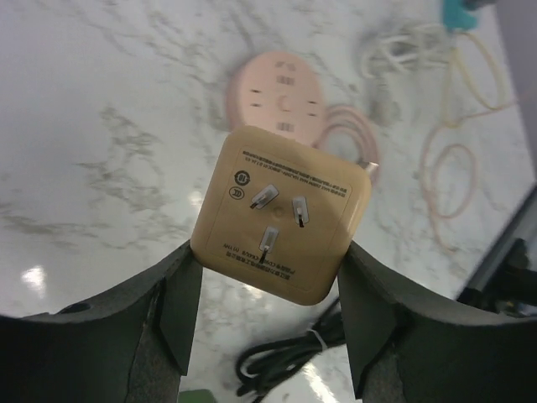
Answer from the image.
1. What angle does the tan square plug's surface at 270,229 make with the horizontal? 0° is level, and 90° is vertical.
35 degrees
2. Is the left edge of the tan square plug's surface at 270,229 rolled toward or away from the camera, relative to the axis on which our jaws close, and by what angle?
3 degrees away from the camera
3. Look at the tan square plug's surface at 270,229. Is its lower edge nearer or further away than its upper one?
further away
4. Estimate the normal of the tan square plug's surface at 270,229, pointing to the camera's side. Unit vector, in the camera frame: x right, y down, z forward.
x=-0.07, y=0.08, z=-0.99
